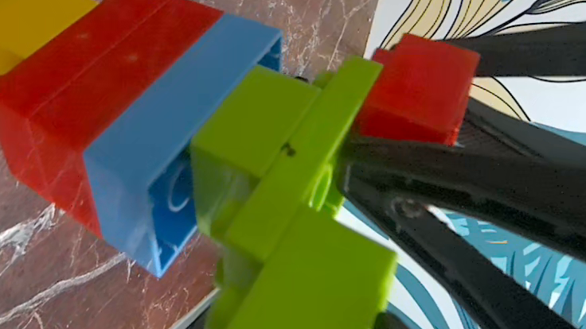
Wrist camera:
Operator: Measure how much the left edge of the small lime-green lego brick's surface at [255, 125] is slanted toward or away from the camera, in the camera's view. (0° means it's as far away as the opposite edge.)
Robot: 3 deg toward
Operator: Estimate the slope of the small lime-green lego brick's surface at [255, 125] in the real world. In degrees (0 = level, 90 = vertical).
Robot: 87 deg
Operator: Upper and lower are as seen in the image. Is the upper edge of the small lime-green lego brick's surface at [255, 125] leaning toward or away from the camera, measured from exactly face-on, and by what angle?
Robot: 44 deg away
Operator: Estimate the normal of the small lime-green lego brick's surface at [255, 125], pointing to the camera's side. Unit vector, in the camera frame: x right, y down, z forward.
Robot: x=0.08, y=-0.65, z=-0.76
